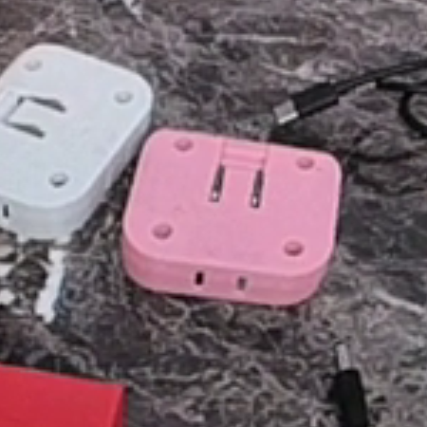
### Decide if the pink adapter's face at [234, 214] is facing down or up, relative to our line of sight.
up

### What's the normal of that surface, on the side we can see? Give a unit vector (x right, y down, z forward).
[0.10, -0.64, -0.76]

